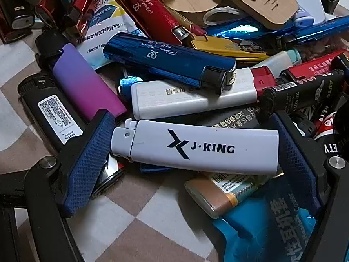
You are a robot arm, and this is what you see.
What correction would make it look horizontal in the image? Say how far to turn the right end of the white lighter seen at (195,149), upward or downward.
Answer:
Turn it 6 degrees up.
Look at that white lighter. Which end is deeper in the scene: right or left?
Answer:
Left.
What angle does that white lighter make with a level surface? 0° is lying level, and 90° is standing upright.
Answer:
16 degrees.
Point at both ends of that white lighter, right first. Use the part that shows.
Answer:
(278,153) and (112,137)
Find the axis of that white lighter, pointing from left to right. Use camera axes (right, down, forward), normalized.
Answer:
(0.97, 0.10, -0.23)
